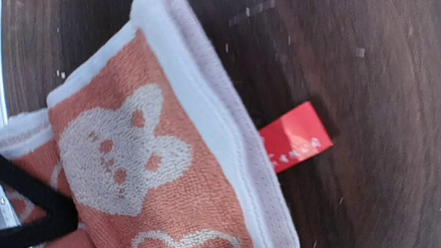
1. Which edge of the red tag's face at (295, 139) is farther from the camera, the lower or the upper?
Lower.
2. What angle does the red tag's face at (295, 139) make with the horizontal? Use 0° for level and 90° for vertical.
1 deg.
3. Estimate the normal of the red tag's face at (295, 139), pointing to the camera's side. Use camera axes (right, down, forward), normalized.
x=-0.38, y=0.10, z=-0.92
